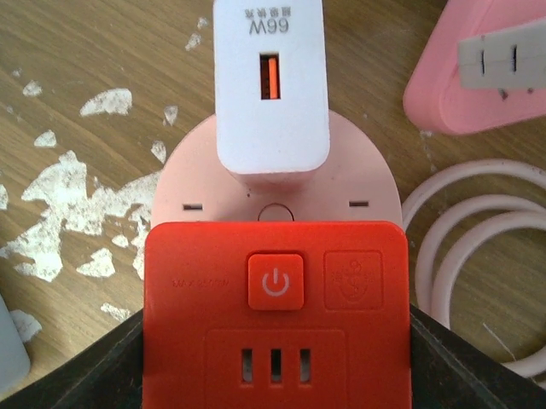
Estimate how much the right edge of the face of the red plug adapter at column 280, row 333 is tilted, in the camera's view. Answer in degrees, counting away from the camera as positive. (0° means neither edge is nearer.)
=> 0
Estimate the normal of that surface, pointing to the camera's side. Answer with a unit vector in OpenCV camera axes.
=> x=-0.02, y=-0.12, z=-0.99
